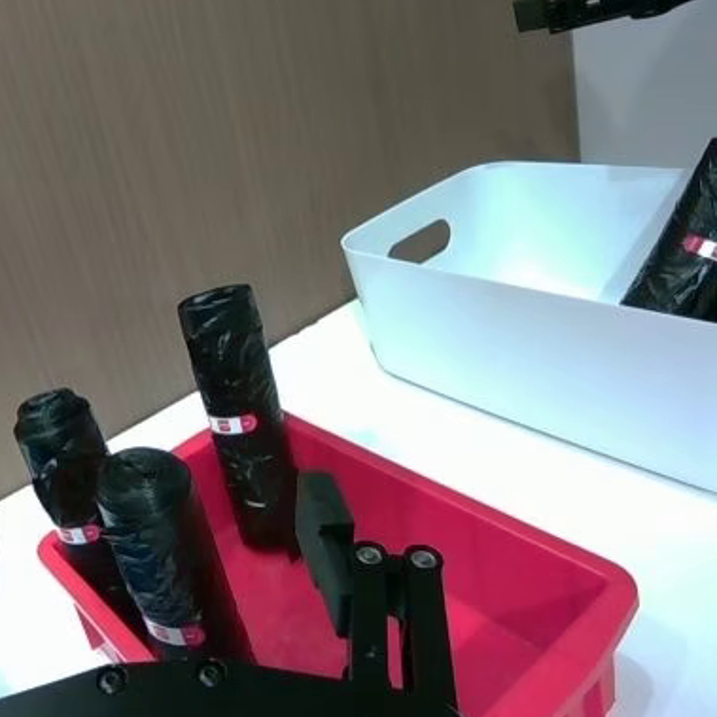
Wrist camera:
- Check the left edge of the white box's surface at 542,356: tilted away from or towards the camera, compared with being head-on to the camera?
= away from the camera
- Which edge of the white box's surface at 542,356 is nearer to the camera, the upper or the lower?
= the upper edge
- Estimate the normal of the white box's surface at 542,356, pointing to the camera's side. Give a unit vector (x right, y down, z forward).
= x=-0.69, y=0.51, z=-0.51
